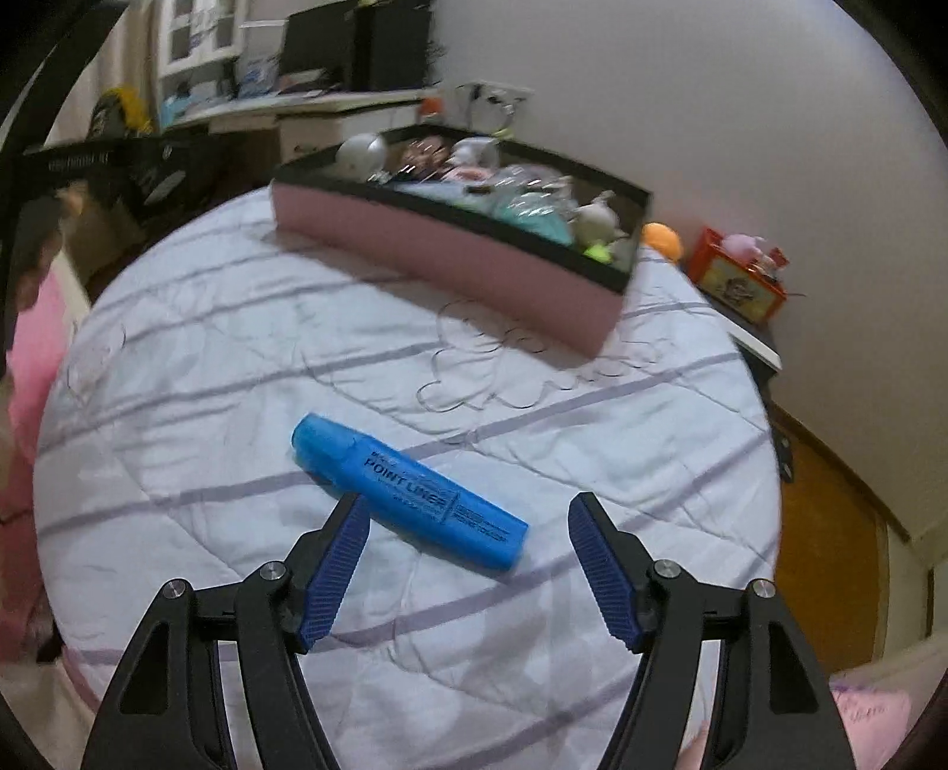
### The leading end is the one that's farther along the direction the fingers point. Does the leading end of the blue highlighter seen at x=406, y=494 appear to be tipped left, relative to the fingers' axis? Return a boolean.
True

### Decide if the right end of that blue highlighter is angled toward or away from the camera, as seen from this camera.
Toward

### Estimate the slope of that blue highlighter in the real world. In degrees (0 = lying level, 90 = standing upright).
1°

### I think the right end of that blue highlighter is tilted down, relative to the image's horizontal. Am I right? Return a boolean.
True

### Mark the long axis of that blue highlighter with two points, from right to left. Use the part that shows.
x=521, y=554 and x=295, y=427

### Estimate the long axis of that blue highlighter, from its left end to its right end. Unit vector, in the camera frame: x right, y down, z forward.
(0.89, 0.43, -0.16)

